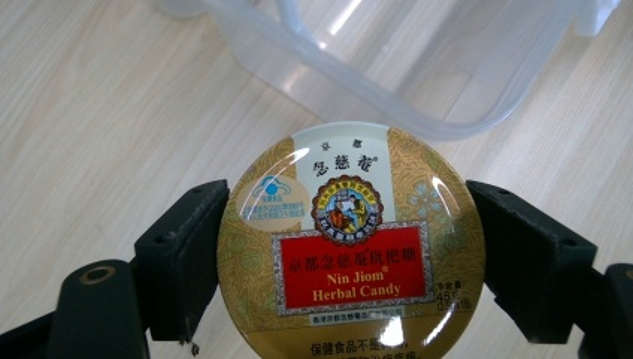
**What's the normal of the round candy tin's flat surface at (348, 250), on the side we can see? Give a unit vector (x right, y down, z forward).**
x=-0.01, y=-0.06, z=-1.00

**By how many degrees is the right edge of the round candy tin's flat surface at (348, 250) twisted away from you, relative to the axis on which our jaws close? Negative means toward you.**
-1

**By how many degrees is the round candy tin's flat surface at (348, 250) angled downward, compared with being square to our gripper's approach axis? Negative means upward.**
-21

